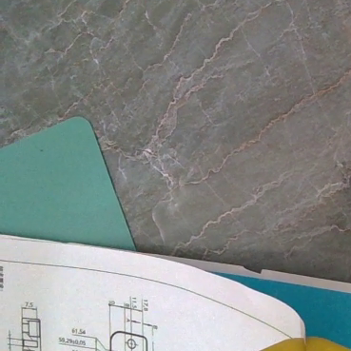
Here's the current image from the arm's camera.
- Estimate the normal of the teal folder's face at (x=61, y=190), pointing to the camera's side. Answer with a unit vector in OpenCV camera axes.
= [-0.50, -0.01, -0.86]
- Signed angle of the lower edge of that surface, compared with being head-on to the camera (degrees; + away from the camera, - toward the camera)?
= 3
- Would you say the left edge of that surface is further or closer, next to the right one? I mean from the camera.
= Further
